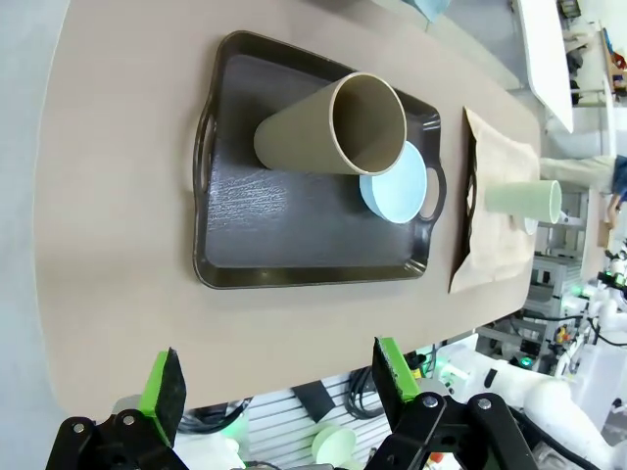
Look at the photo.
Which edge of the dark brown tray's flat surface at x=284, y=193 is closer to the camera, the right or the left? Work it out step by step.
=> Normal (right, down, forward): (0.58, 0.12, -0.80)
Result: The left edge.
